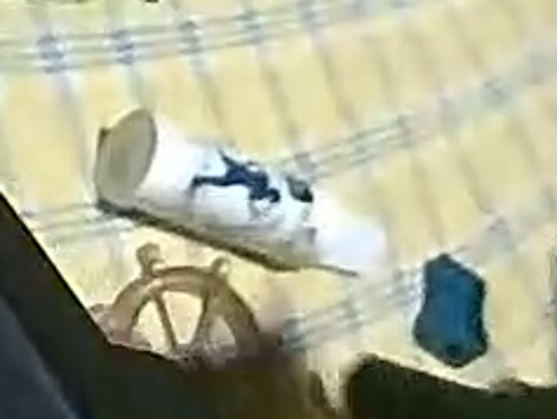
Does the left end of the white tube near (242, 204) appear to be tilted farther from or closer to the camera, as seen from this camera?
closer to the camera

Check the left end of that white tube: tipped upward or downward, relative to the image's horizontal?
upward

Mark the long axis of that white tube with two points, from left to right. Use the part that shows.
(94, 153) and (390, 254)

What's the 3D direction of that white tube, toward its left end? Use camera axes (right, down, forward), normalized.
x=-0.70, y=-0.24, z=-0.67

